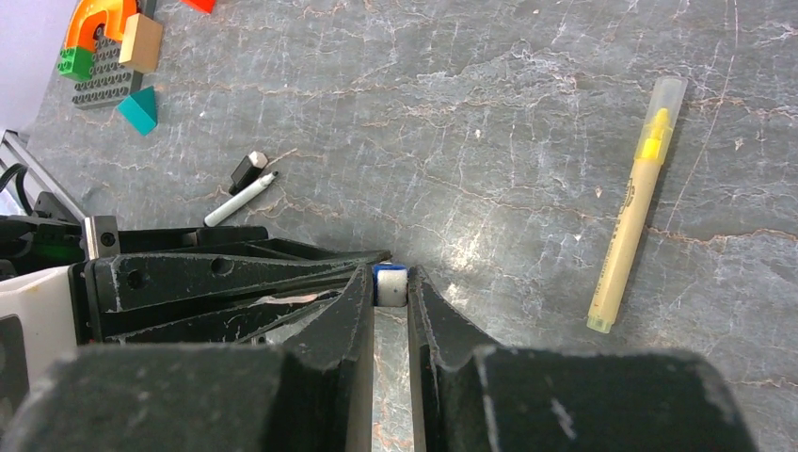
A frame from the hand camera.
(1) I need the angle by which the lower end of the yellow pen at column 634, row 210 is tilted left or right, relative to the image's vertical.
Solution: left by 17°
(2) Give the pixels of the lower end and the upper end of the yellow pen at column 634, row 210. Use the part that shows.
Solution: column 596, row 331 and column 674, row 76
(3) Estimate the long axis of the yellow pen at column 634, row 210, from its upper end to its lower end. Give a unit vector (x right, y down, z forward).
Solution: x=-0.29, y=0.96, z=0.01
